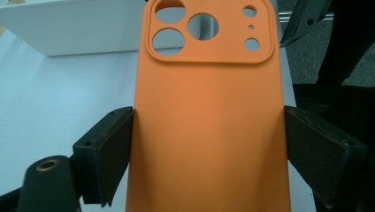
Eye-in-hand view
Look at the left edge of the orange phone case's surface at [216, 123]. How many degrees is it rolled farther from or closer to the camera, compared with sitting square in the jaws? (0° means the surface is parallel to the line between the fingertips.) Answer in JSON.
{"direction": "none", "degrees": 0}

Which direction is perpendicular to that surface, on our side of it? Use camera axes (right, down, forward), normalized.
(-0.01, -0.20, -0.98)

